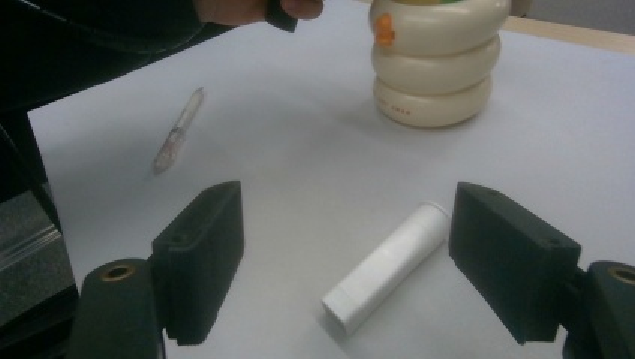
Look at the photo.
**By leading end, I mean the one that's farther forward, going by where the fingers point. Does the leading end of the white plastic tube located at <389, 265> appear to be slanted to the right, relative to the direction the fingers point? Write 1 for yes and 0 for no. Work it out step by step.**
Ends: right <444, 211>; left <334, 320>
Axis, left to right (right, down, forward): x=0.74, y=-0.57, z=0.35
Fingers: x=-0.01, y=-0.29, z=0.96
Result: 1

